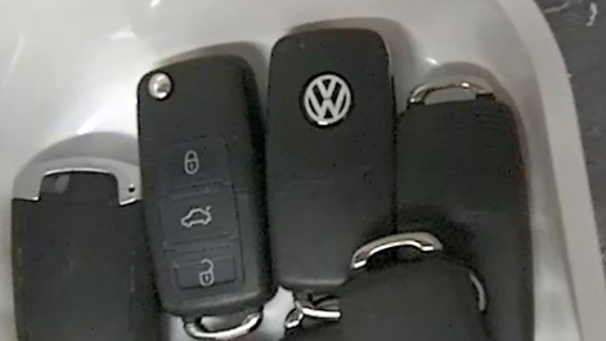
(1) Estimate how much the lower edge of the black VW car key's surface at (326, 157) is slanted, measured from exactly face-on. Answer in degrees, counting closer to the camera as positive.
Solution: 2
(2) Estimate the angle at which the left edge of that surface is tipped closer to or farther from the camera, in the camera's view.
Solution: farther by 15°
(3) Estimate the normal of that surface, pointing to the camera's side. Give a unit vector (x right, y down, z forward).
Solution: [-0.28, -0.02, -0.96]
